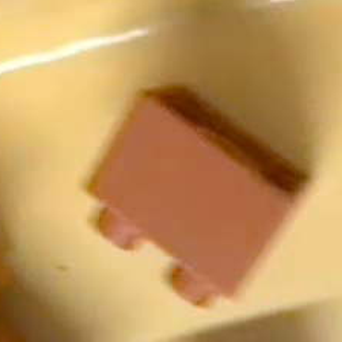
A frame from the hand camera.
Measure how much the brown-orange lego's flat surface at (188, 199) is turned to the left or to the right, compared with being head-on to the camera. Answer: To the left by 10 deg.
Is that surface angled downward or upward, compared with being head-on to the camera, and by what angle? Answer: Downward by 8 deg.
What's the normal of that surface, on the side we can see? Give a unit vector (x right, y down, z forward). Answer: [-0.18, 0.11, -0.98]
